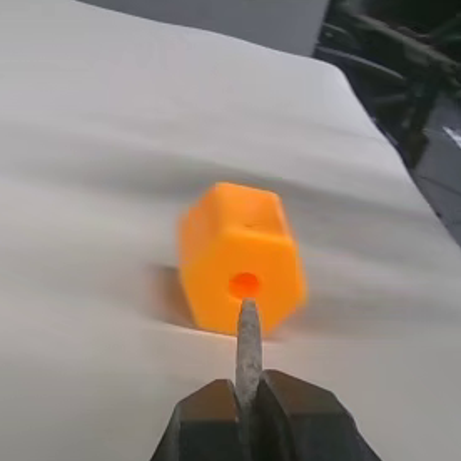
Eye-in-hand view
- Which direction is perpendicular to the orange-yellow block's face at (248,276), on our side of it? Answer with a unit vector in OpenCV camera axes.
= (0.10, 0.44, -0.89)
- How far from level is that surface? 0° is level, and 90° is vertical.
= 89 deg
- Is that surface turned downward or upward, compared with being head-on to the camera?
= down
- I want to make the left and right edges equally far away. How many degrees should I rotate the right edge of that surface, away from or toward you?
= turn it 8 deg toward me
